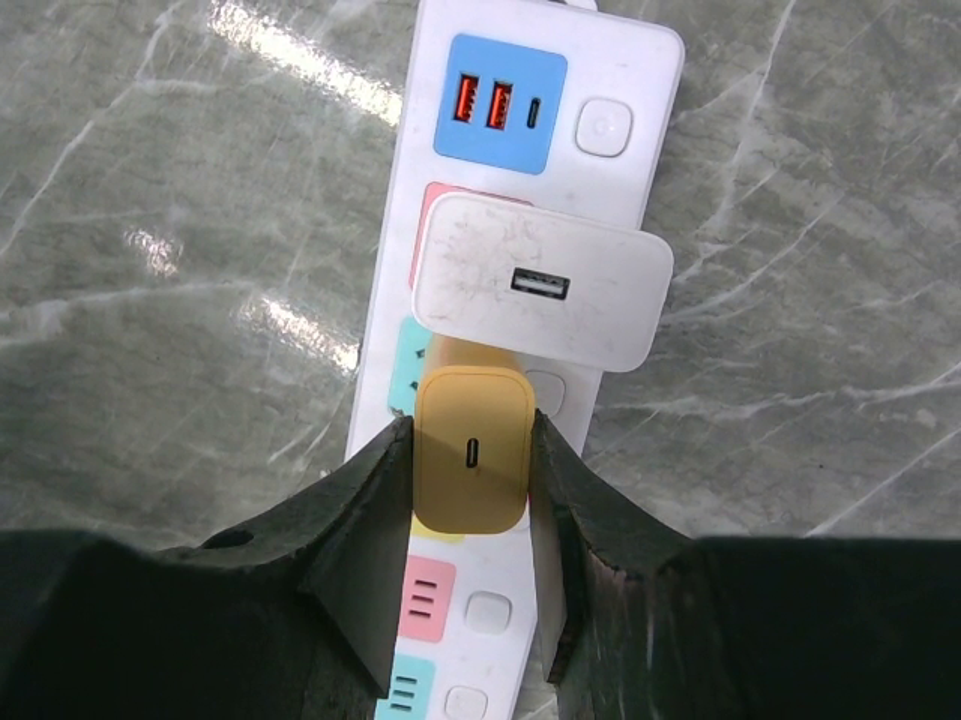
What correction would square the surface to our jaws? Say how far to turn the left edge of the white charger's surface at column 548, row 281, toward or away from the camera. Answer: Turn it 2 deg toward the camera
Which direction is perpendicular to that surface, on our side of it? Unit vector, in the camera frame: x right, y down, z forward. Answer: x=-0.06, y=0.25, z=-0.97
